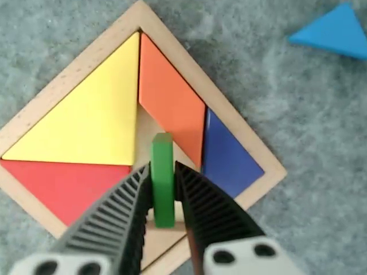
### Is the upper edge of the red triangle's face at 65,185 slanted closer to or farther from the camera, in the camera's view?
closer

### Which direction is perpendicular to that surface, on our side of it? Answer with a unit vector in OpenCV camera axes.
[0.06, 0.14, -0.99]

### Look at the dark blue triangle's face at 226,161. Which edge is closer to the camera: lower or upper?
upper

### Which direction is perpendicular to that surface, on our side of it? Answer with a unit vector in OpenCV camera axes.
[0.05, 0.17, -0.98]

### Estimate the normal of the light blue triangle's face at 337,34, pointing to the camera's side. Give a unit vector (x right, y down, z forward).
[0.06, 0.18, -0.98]

